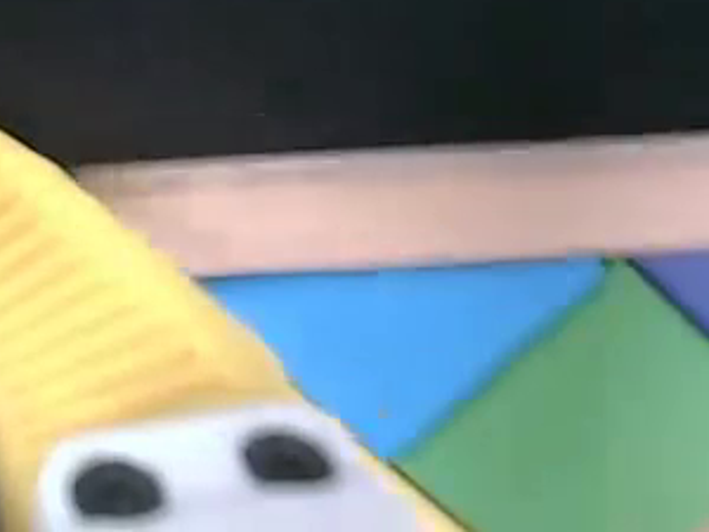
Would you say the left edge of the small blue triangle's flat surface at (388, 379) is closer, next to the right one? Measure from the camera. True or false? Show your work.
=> Normal (right, down, forward): x=0.37, y=0.37, z=-0.85
Result: True.
